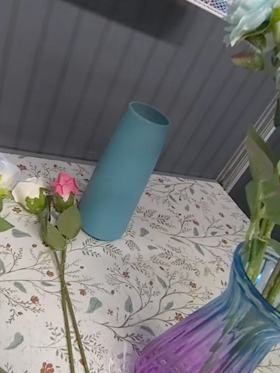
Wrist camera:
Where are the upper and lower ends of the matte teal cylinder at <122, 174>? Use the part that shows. <154, 107> and <93, 237>
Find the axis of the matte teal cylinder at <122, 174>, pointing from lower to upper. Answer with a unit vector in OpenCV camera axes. [0.43, -0.80, -0.42]
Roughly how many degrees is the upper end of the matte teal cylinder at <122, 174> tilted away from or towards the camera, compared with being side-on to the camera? towards the camera by 25°
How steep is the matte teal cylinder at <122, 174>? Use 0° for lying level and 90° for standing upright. 87°
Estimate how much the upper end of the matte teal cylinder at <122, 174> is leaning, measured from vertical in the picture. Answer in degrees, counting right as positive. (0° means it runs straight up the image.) 25
